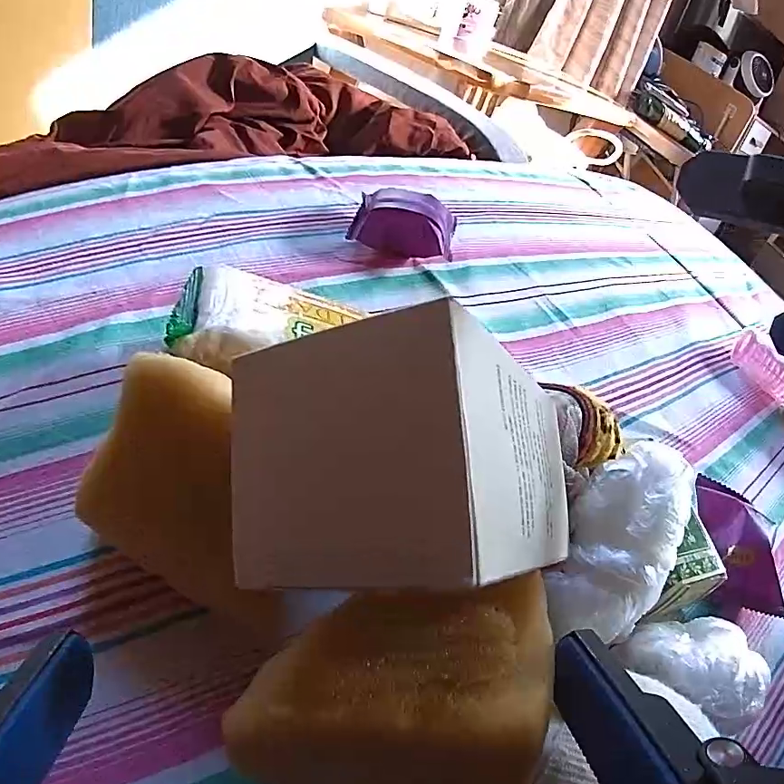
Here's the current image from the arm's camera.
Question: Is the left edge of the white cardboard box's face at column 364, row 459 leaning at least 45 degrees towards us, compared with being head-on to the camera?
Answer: no

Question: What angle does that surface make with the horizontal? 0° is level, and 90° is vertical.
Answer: 51 degrees

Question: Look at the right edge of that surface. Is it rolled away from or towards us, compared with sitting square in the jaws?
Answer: towards

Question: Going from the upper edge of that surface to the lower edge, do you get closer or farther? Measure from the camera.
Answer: closer

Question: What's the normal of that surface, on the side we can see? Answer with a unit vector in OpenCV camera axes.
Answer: (-0.40, -0.23, -0.89)

